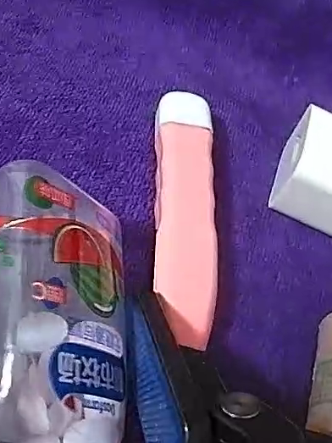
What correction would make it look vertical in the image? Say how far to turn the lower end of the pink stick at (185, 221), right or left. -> turn it 2° left
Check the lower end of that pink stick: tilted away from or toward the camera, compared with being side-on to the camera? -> toward
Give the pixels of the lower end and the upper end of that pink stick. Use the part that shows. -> (188, 350) and (177, 91)
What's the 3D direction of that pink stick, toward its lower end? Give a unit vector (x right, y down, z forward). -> [0.02, 0.89, -0.46]
